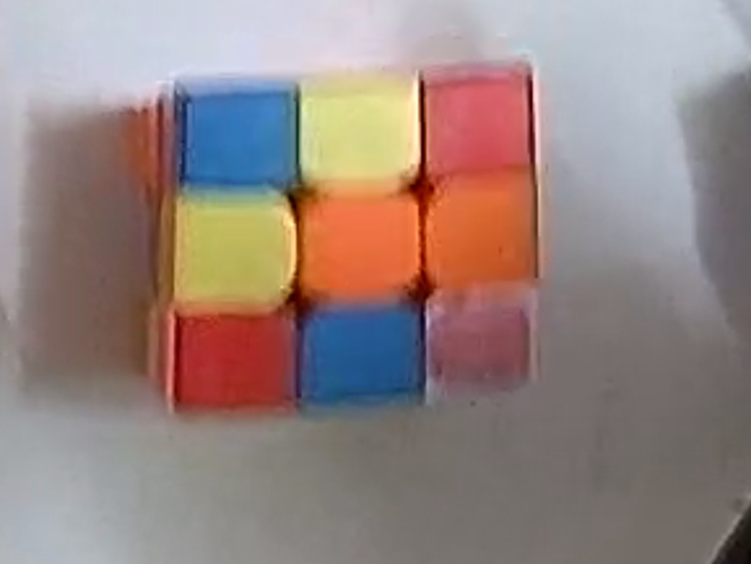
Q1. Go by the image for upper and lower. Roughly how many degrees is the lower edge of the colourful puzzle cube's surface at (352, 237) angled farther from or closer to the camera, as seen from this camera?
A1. farther by 4 deg

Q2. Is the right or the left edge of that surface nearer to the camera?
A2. left

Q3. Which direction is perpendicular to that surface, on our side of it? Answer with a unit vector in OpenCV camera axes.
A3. (0.22, 0.10, -0.97)

